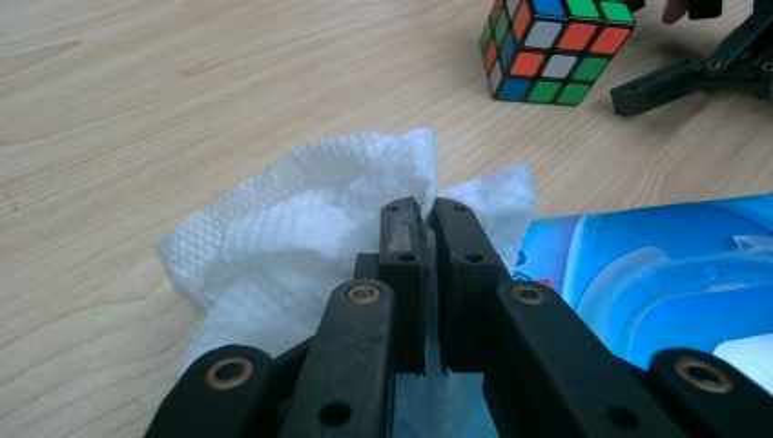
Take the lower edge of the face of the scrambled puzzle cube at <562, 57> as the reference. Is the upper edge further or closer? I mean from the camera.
closer

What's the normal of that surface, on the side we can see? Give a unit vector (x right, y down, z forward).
[0.02, 0.87, -0.50]

